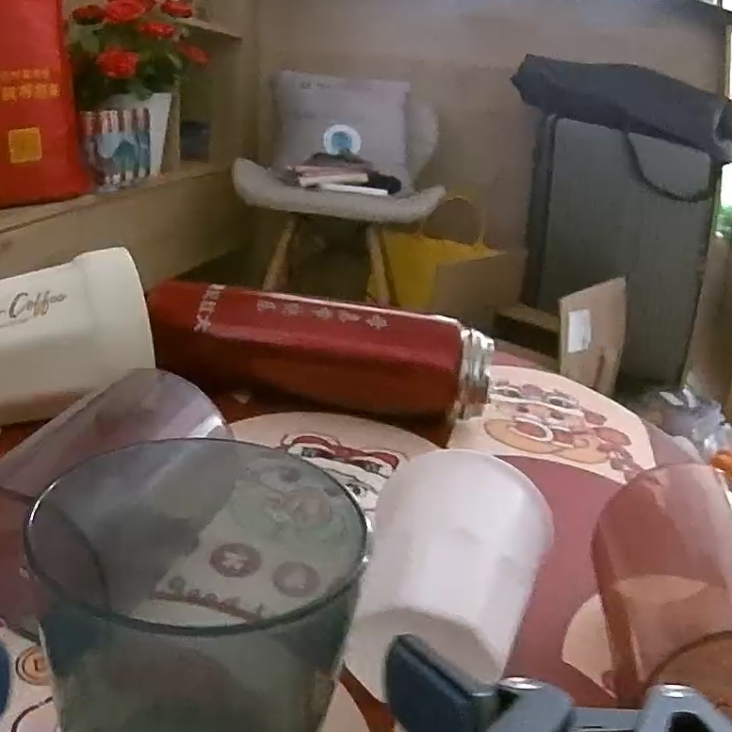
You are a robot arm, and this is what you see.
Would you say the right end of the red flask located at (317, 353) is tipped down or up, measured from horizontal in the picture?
Down
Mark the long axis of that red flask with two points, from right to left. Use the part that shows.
(489, 384) and (143, 328)
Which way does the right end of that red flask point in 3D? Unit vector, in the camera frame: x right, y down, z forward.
x=0.98, y=0.16, z=-0.07
